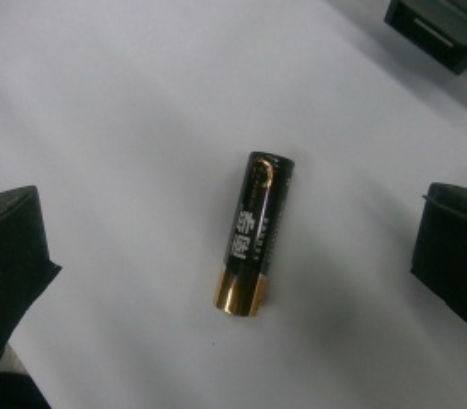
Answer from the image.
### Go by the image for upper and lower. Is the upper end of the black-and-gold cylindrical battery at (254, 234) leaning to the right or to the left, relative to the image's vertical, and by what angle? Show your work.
Ends: upper (274, 155); lower (233, 314)
Result: 14 degrees to the right

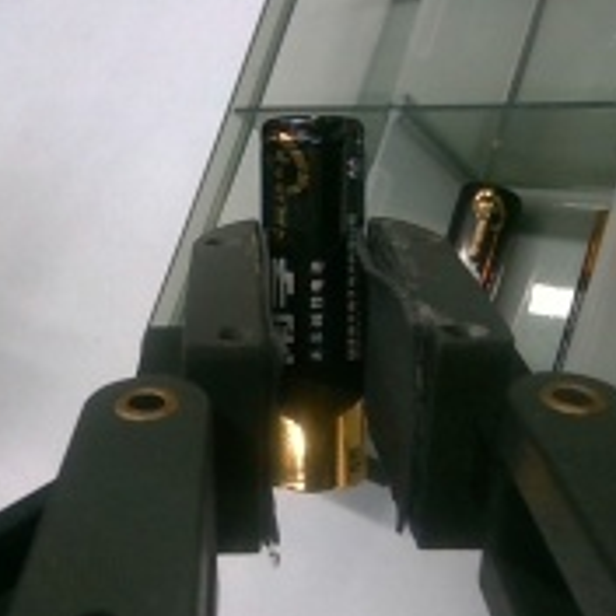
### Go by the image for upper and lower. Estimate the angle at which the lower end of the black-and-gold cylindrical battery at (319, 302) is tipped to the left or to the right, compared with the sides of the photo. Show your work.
Ends: lower (330, 488); upper (307, 115)
Result: 4 degrees to the right

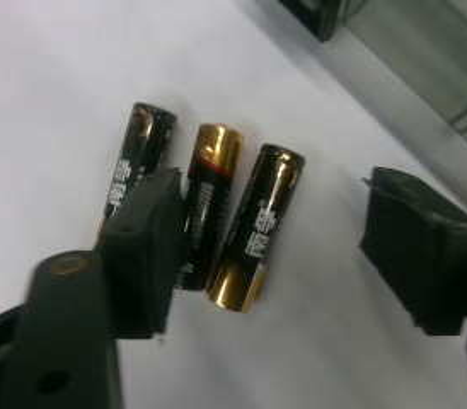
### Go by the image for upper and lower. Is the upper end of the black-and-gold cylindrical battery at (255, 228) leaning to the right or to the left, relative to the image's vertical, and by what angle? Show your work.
Ends: upper (285, 149); lower (223, 308)
Result: 21 degrees to the right

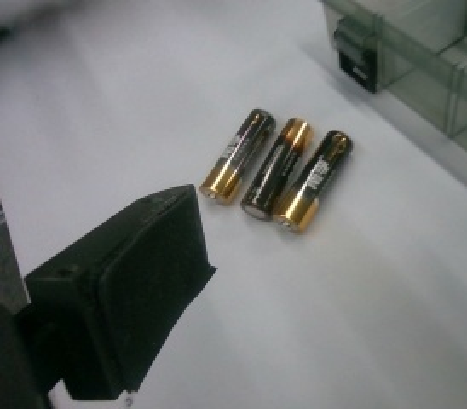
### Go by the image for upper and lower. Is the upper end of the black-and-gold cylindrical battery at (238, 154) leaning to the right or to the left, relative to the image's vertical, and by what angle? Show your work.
Ends: upper (265, 111); lower (212, 198)
Result: 31 degrees to the right

